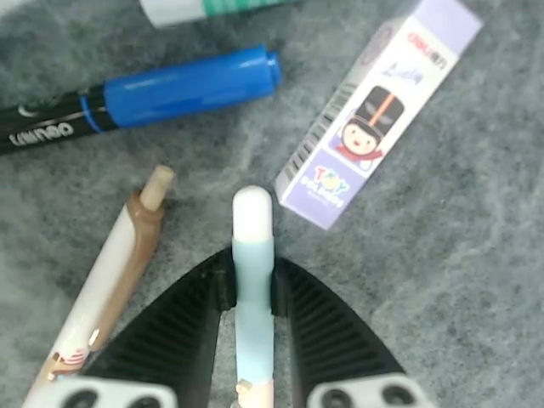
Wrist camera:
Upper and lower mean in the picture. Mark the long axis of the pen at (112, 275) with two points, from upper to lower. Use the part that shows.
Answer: (168, 167) and (47, 406)
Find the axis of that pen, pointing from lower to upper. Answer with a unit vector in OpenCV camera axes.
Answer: [0.49, -0.85, -0.18]
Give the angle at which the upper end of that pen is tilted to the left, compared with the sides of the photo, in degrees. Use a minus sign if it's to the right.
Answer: -27
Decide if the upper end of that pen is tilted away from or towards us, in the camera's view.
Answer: towards us
